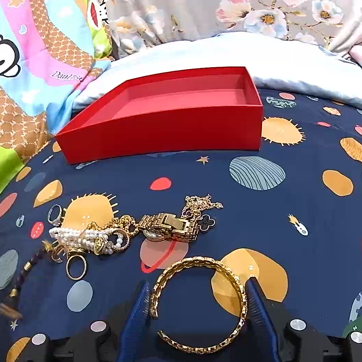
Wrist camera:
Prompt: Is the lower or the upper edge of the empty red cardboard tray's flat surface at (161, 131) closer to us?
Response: Upper.

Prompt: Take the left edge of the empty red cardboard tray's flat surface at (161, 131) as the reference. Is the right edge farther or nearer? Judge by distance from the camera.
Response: Nearer.

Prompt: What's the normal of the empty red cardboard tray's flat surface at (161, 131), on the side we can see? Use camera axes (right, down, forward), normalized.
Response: (-0.17, 0.66, -0.73)

